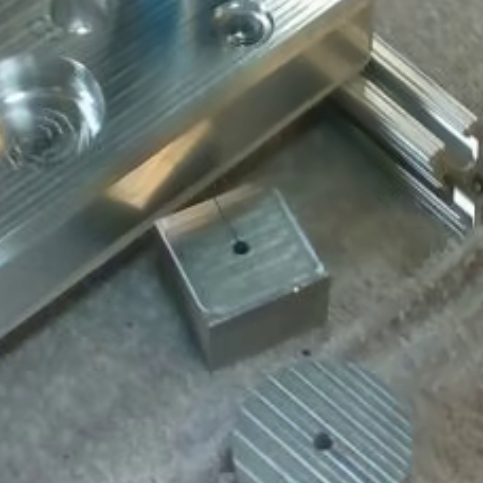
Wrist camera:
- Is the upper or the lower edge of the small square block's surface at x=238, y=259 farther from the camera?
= Upper
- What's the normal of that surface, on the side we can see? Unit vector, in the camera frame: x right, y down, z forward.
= [-0.05, -0.52, -0.86]
